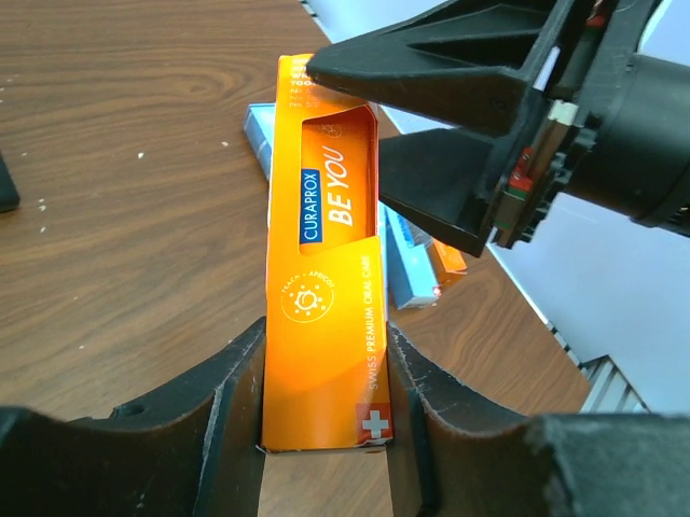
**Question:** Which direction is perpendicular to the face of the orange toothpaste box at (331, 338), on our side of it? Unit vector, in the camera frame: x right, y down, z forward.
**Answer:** [-0.08, -0.44, -0.90]

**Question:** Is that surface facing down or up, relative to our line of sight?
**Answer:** Up.

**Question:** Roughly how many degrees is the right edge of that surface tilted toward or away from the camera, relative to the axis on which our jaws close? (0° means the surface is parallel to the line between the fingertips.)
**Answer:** Toward the camera by 5 degrees.

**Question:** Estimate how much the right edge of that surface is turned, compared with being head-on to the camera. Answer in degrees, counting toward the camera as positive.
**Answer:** 7

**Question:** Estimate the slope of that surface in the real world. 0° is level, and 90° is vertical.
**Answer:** 32 degrees.

